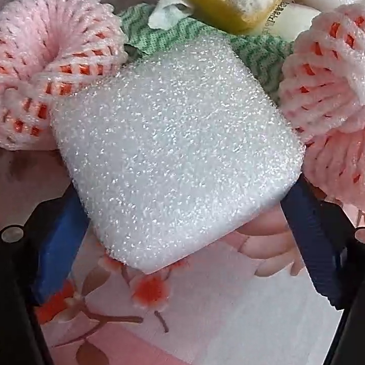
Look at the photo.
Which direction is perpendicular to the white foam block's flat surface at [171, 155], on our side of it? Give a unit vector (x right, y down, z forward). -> [0.00, -0.18, -0.98]
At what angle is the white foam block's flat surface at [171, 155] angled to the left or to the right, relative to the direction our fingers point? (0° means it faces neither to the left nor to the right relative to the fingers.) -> right by 1°
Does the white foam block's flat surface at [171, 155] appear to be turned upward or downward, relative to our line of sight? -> up
